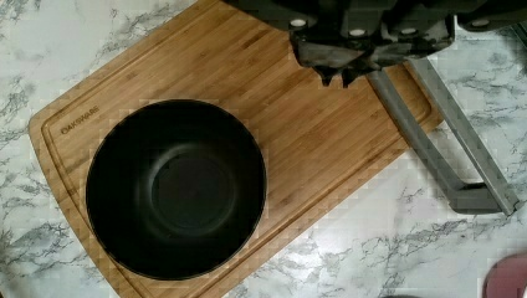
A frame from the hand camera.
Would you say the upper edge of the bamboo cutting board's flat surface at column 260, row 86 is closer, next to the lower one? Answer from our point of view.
no
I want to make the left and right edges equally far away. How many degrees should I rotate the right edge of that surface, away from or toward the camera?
turn it away from the camera by 4 degrees
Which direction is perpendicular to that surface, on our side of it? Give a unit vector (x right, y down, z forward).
(-0.05, -0.21, -0.98)
